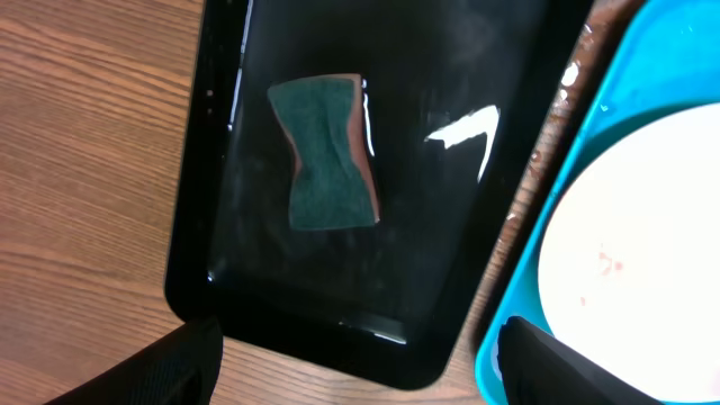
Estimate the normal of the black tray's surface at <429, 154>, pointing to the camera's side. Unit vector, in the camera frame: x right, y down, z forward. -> (-0.11, 0.24, -0.97)
